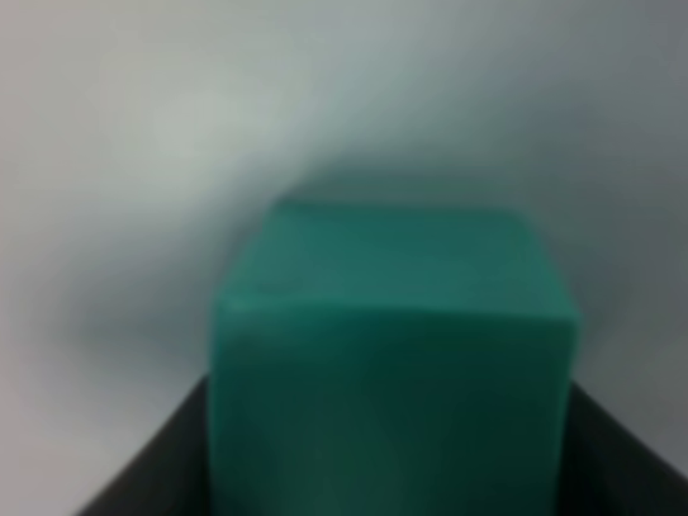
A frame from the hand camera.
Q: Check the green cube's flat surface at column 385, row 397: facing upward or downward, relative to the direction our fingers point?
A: Upward.
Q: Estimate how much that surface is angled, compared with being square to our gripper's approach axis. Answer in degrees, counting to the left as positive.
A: 4
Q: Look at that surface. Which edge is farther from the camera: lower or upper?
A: The lower edge.
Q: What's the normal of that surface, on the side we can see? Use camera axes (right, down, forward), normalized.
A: x=-0.04, y=0.30, z=-0.95
